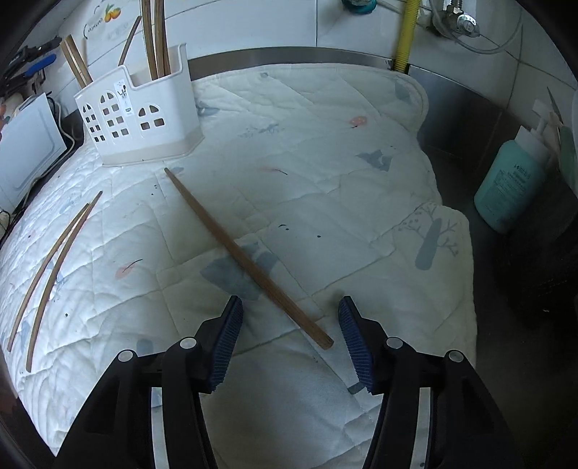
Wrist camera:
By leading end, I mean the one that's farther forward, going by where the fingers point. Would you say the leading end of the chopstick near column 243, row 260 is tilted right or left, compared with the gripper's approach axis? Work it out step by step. Ends: upper column 164, row 168; lower column 330, row 347
Axis, lower to upper (right, down, forward): [-0.67, -0.55, 0.49]
Fingers: [0.00, -0.21, 0.98]
Result: left
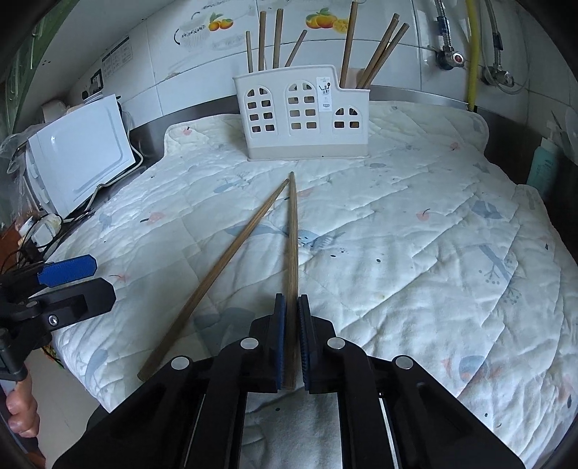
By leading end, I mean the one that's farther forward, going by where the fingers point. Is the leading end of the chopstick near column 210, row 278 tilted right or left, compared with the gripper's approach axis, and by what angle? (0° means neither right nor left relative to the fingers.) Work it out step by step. Ends: upper column 288, row 179; lower column 142, row 381
Axis, lower to upper (right, down, forward): [0.36, -0.62, 0.70]
Fingers: [0.00, -0.21, 0.98]
Result: right by 24 degrees
